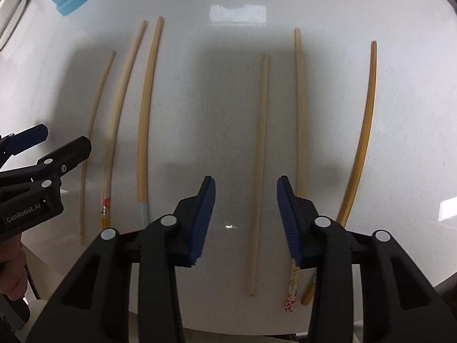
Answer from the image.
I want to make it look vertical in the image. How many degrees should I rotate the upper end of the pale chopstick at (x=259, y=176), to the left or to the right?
Turn it 4 deg left.
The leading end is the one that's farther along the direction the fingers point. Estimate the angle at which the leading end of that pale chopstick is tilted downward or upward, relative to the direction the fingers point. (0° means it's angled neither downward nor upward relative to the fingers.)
67 deg up.
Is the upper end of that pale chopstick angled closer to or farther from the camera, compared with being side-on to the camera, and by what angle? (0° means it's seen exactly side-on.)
5 deg closer.
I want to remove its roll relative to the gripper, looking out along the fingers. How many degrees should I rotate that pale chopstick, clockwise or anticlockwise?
Turn it 4 deg anticlockwise.
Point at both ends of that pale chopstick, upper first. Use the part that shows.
(x=265, y=54) and (x=249, y=295)
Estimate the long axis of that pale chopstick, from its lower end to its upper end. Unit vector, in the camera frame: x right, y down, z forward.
[0.07, -1.00, -0.05]
